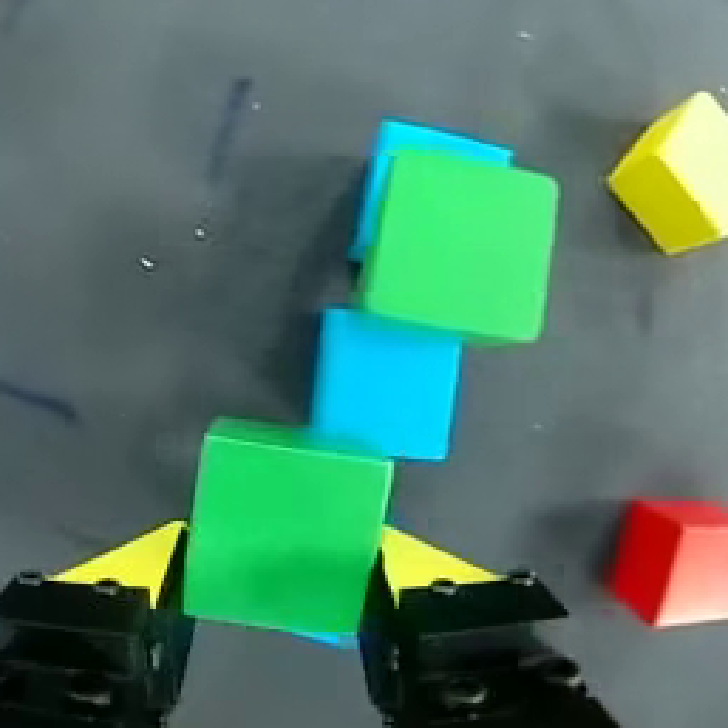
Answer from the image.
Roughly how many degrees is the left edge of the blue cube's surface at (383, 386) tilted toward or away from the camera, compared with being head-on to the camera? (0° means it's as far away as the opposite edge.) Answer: Toward the camera by 7°
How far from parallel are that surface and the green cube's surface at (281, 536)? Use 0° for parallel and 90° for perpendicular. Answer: 2°
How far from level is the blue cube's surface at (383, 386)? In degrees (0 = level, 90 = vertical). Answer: 1°
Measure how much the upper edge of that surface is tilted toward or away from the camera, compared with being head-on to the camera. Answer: Toward the camera by 4°
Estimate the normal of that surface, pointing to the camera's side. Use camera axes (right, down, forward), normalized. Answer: [0.08, 0.04, -1.00]
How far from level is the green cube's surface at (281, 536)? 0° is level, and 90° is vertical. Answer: 1°
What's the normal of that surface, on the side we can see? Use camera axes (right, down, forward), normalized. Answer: [0.12, 0.03, -0.99]
